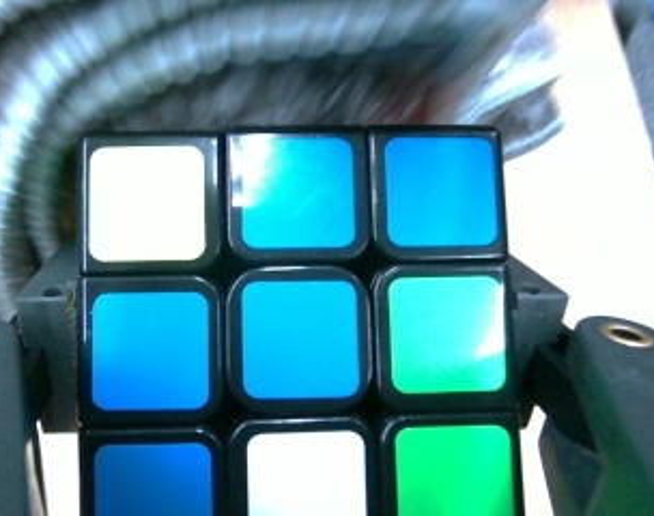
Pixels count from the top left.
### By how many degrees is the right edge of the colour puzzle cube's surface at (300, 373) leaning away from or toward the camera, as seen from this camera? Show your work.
Normal (right, down, forward): x=0.16, y=-0.03, z=-0.99
Result: Away from the camera by 6 deg.

